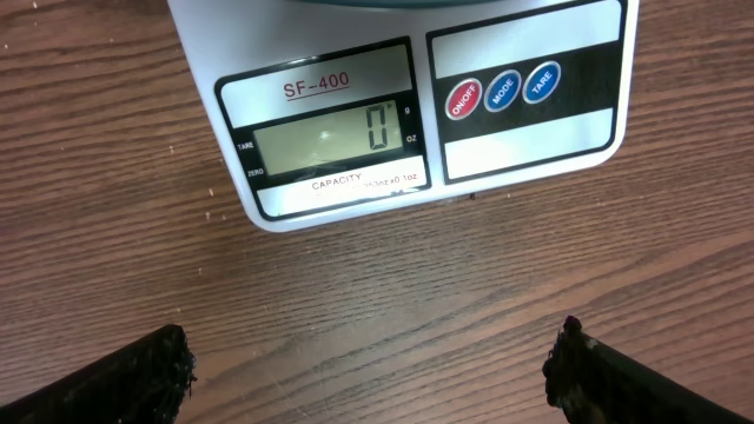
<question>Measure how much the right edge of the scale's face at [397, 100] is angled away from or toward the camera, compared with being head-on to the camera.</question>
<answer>7 degrees away.</answer>
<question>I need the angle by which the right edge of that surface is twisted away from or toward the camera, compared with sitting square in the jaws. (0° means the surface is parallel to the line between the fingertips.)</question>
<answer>4 degrees away.</answer>
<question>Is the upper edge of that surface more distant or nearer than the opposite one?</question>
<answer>Nearer.</answer>
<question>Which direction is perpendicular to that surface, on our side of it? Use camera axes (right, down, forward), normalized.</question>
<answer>x=0.07, y=0.43, z=-0.90</answer>
